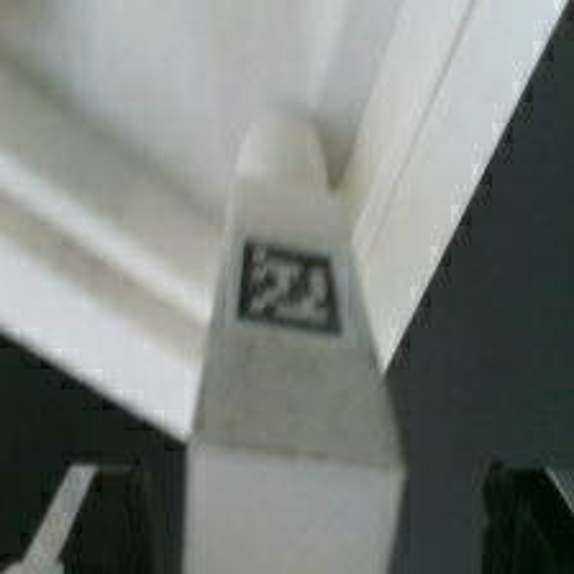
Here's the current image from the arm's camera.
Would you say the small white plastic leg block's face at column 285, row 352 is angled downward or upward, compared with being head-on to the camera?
up
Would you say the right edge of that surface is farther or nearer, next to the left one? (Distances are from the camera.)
farther
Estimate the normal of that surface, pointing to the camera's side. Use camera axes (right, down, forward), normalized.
x=0.13, y=-0.87, z=-0.48
